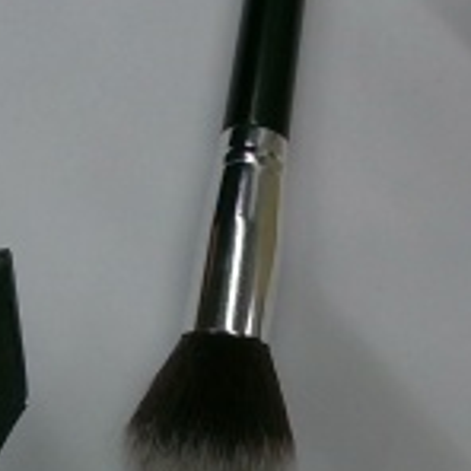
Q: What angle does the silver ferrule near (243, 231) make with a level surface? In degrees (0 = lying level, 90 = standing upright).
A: 3°
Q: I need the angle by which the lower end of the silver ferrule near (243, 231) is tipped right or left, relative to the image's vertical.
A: 6° left
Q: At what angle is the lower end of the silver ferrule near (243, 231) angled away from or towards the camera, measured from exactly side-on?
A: 23° towards
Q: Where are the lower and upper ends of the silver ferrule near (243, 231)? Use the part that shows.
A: (233, 335) and (254, 127)
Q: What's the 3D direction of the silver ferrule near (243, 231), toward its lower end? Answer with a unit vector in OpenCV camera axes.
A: [-0.10, 0.92, -0.38]
